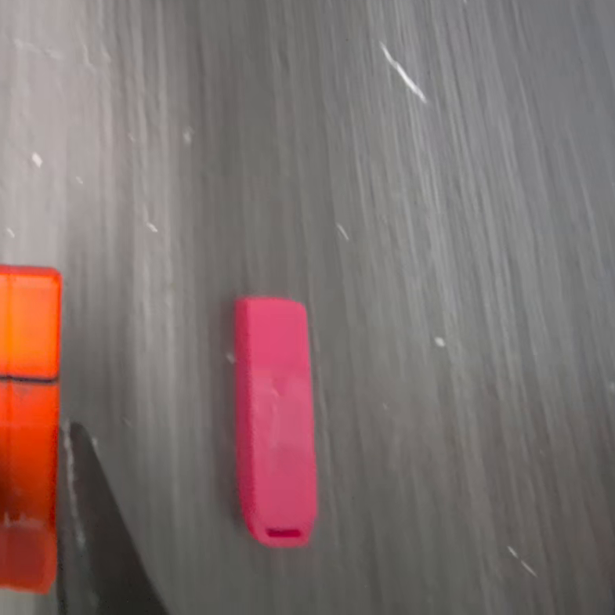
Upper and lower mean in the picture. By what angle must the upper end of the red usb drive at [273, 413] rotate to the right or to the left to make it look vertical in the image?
Turn it to the right by 4°.
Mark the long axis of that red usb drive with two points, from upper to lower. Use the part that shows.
[266, 297] and [281, 549]
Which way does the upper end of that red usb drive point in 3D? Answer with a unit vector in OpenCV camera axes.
x=-0.02, y=-1.00, z=0.03
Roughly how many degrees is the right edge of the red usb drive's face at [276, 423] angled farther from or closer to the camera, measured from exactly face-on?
Farther from the camera by 32°.
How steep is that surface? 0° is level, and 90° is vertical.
2°.
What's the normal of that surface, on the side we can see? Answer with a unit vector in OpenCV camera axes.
x=0.57, y=-0.04, z=-0.82
